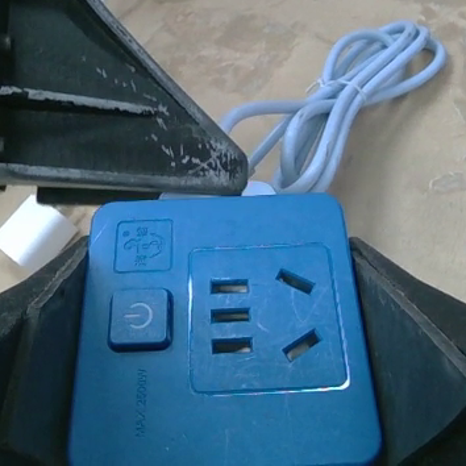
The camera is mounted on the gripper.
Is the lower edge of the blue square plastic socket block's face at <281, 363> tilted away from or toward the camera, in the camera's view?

toward

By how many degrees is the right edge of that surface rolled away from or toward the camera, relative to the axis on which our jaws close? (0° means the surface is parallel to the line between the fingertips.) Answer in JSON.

{"direction": "toward", "degrees": 3}

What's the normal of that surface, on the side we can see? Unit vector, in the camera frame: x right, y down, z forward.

[-0.05, -0.41, -0.91]

